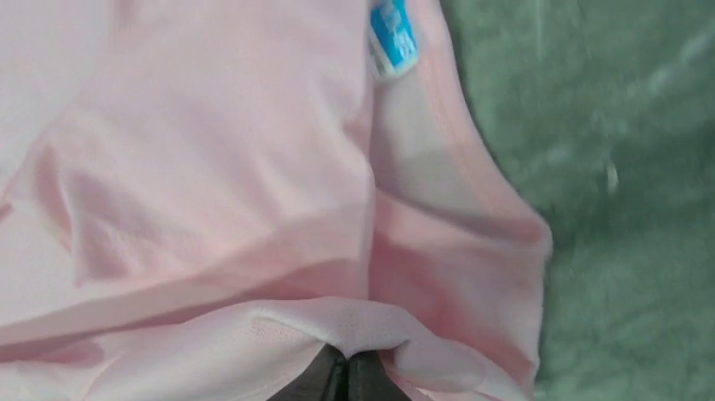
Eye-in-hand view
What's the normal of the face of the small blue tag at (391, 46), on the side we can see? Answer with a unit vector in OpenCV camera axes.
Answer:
[-0.21, 0.34, -0.92]
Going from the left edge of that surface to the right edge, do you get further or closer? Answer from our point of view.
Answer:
closer
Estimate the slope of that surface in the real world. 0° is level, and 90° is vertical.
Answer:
5°
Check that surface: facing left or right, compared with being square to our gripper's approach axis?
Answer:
left
